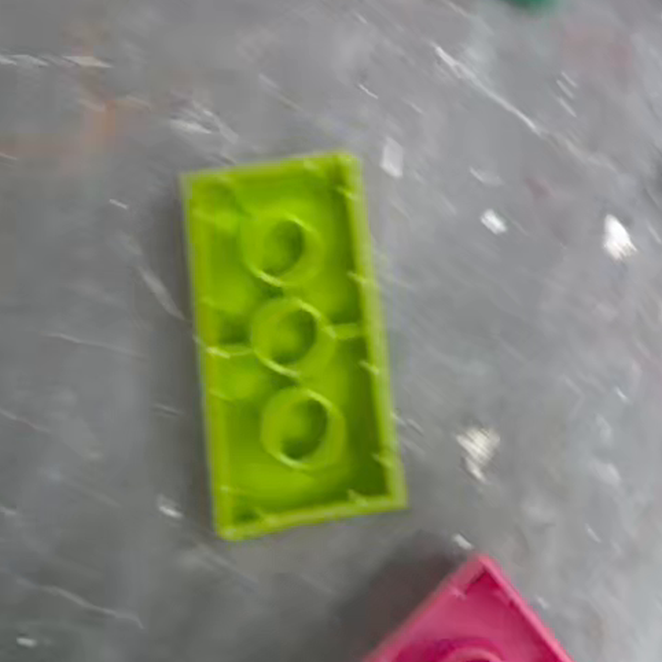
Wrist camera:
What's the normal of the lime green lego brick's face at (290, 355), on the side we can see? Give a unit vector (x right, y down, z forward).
x=-0.10, y=-0.20, z=-0.97
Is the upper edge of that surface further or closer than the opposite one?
further
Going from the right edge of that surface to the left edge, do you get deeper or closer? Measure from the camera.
deeper
